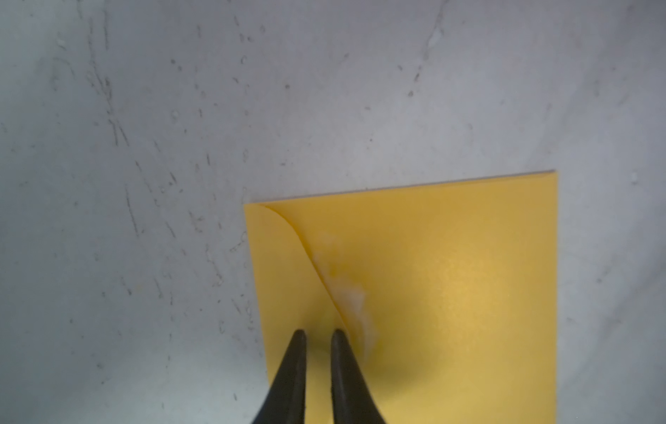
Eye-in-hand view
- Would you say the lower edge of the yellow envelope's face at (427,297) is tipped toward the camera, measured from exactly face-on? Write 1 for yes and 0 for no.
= 0
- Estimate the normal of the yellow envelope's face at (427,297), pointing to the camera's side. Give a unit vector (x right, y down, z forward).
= [-0.09, 0.15, -0.98]
